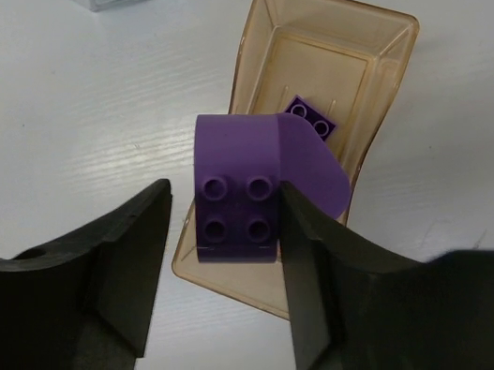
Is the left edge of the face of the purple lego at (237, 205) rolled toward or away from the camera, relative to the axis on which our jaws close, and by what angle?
1° toward.
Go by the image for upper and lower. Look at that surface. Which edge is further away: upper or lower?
Lower.
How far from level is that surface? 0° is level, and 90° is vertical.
11°.
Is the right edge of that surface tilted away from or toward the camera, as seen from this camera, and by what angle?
1° away.
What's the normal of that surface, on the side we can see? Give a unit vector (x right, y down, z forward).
[0.04, 0.17, -0.99]
